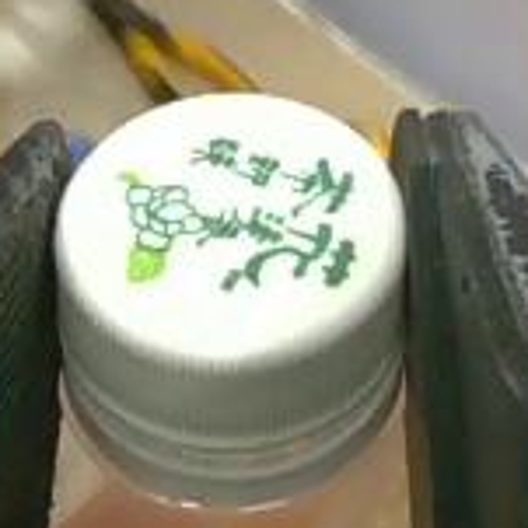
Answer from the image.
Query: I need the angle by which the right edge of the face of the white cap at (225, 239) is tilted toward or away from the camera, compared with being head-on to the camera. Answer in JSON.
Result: {"direction": "toward", "degrees": 4}
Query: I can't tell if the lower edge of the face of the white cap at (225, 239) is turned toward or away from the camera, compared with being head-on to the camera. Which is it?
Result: Toward
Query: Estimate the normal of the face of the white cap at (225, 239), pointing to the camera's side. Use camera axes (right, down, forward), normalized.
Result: x=-0.04, y=-0.54, z=-0.84
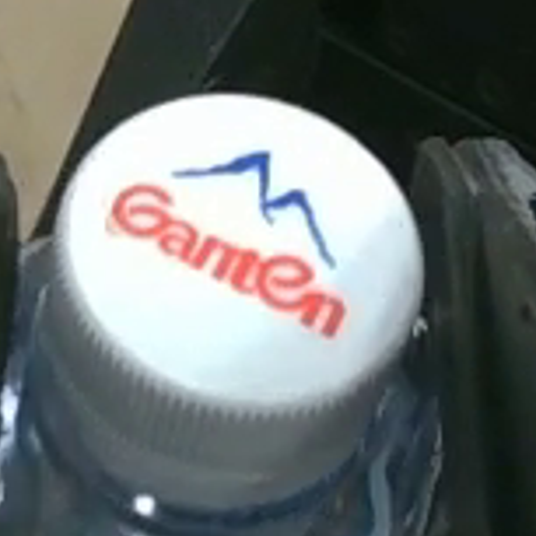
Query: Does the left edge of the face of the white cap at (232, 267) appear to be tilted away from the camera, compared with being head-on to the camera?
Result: No
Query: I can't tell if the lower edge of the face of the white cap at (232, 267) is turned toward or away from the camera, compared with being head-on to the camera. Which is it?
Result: Toward
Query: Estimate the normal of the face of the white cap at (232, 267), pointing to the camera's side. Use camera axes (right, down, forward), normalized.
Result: x=0.16, y=-0.45, z=-0.88
